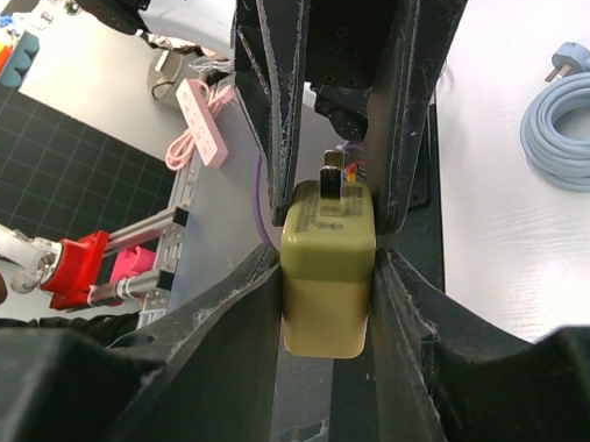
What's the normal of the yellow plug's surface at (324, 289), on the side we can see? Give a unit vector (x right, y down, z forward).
x=-0.12, y=0.46, z=-0.88
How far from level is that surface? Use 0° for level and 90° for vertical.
62°.
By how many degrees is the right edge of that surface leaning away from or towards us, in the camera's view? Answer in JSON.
{"direction": "towards", "degrees": 5}
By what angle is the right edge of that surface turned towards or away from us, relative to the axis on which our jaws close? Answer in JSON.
{"direction": "towards", "degrees": 2}
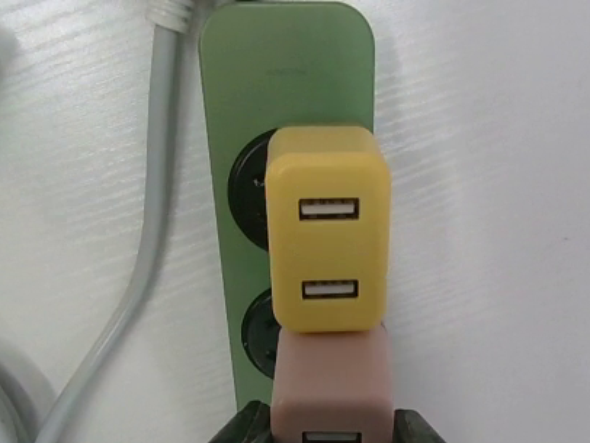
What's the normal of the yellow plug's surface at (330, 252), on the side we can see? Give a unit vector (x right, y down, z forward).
x=0.00, y=0.28, z=-0.96
